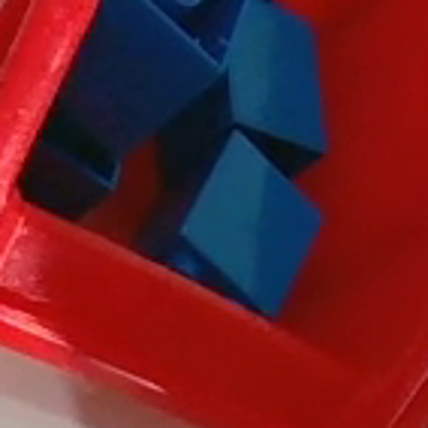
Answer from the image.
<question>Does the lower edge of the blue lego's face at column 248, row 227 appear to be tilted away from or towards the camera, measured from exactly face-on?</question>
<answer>towards the camera</answer>
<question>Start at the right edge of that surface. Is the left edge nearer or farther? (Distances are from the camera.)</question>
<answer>nearer</answer>
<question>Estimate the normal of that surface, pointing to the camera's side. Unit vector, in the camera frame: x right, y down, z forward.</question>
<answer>(0.59, -0.40, -0.70)</answer>
